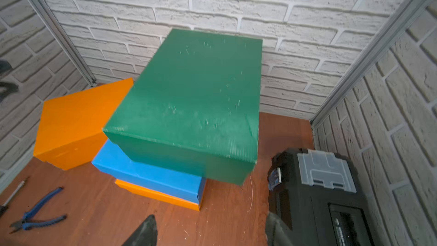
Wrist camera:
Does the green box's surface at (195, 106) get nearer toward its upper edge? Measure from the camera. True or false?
False.

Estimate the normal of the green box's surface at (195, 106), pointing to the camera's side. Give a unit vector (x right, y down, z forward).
(0.05, -0.62, -0.78)

